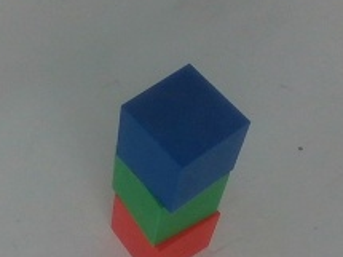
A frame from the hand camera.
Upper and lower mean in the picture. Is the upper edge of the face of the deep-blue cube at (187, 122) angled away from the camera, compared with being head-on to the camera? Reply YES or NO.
YES
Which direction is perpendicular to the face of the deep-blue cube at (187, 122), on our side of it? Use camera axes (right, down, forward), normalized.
x=0.09, y=-0.53, z=-0.85
